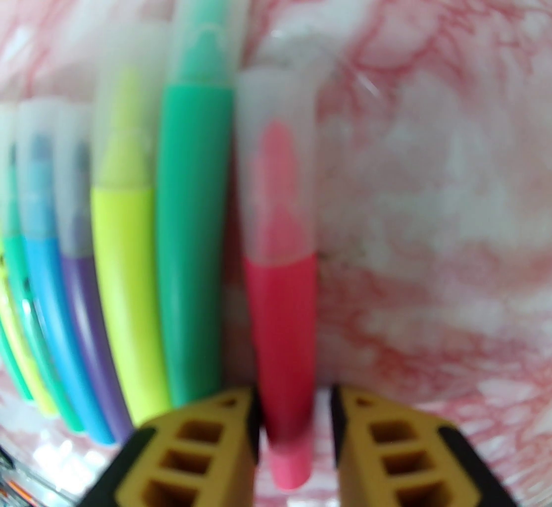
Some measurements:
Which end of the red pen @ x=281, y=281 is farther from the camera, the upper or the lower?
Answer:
Lower
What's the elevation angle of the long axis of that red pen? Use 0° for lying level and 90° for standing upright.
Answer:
4°
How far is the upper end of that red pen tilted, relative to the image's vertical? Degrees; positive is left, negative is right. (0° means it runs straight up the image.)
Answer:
3
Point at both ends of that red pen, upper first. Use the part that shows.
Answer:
x=272, y=66 and x=296, y=489
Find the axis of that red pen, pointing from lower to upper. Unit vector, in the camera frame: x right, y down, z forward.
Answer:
x=-0.05, y=-0.95, z=-0.31
